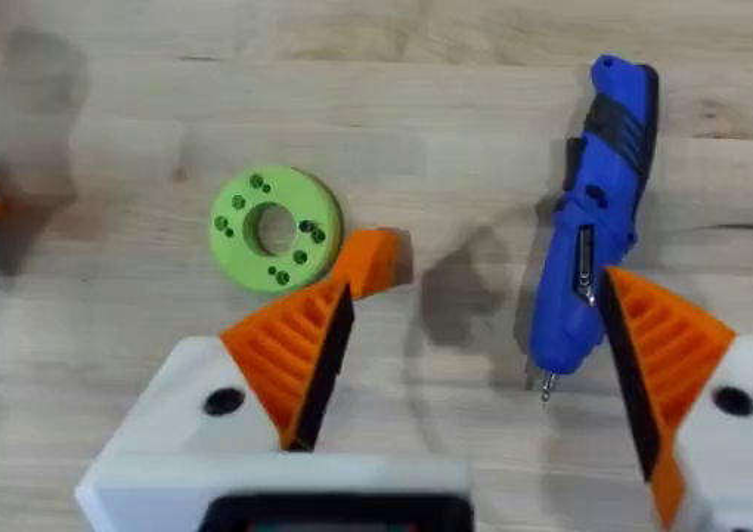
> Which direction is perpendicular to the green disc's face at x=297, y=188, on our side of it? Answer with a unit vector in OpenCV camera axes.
[-0.24, 0.04, -0.97]
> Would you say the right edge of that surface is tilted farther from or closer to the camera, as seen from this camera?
closer
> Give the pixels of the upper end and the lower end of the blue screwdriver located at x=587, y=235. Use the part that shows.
x=638, y=60 and x=540, y=399
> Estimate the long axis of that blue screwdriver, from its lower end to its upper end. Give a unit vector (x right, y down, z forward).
[0.28, -0.96, -0.04]
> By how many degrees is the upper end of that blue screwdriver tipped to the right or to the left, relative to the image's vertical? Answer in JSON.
{"direction": "right", "degrees": 16}
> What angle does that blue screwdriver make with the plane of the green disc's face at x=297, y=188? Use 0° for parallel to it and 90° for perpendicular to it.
3 deg
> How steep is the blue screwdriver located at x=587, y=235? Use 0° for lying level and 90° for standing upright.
3 deg
